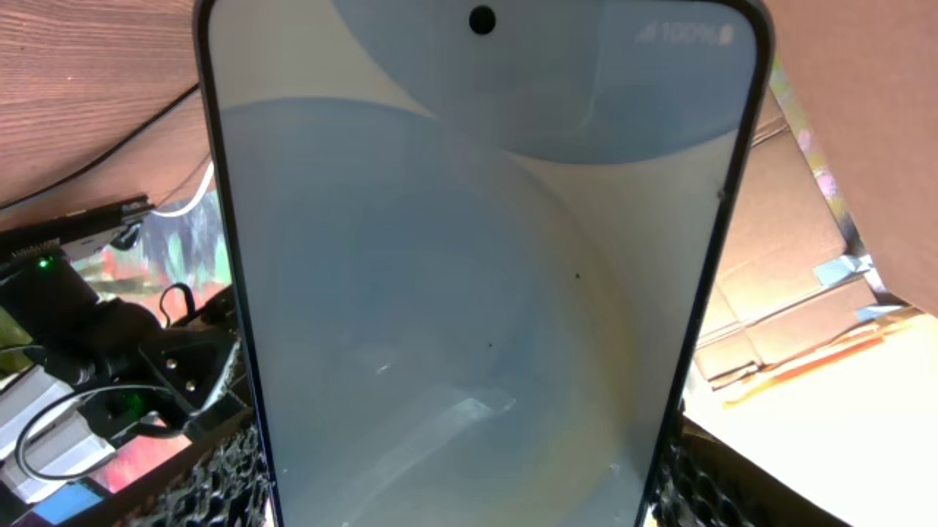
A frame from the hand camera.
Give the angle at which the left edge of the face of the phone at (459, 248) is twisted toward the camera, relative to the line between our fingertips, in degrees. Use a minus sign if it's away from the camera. -1
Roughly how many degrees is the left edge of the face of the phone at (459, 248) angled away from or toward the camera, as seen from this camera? 3 degrees away from the camera
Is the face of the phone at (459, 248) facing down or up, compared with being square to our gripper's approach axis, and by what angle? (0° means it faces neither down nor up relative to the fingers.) 5 degrees up
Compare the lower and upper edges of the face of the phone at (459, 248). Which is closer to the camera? The upper edge
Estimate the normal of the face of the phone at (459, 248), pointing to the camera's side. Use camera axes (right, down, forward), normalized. x=-0.02, y=0.36, z=-0.93
